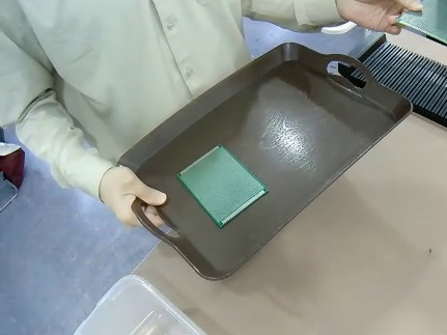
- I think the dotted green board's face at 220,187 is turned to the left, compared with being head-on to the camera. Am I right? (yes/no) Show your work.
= Normal (right, down, forward): (-0.28, -0.58, -0.77)
Result: Yes.
